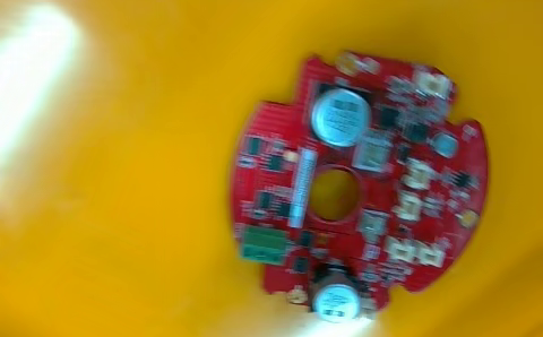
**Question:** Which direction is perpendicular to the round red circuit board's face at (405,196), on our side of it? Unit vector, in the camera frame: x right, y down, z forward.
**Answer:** [0.00, 0.19, -0.98]

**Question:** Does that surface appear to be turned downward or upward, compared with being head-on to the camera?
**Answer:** Down

